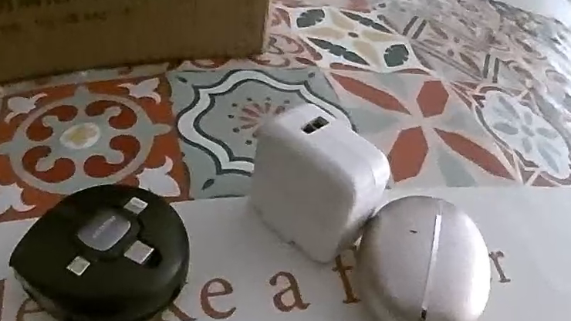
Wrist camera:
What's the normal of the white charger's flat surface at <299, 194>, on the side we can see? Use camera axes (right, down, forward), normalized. x=-0.64, y=0.38, z=-0.67
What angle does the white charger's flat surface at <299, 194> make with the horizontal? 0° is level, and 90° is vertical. 87 degrees.
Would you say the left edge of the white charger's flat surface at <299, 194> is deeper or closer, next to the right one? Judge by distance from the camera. Deeper.
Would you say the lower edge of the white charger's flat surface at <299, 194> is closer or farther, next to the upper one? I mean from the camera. Farther.
